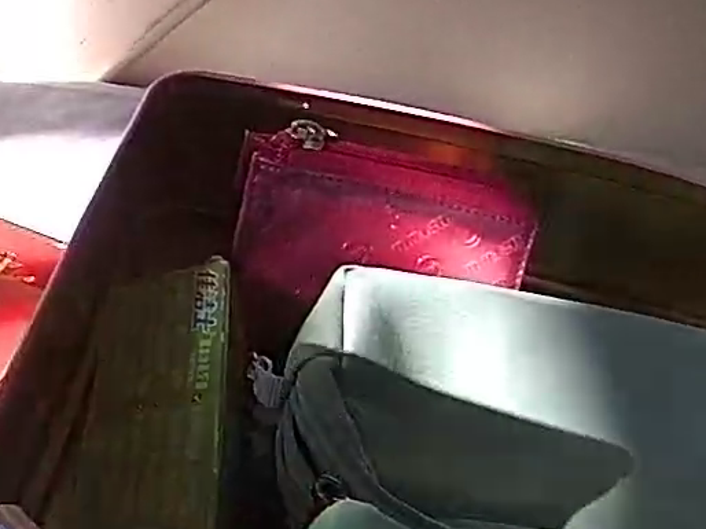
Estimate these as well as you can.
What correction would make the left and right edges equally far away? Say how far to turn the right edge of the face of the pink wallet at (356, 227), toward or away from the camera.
Turn it toward the camera by 7°.
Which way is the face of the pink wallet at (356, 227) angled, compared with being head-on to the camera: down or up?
Down.
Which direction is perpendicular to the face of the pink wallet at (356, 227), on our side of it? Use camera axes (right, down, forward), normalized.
x=0.11, y=0.30, z=-0.95
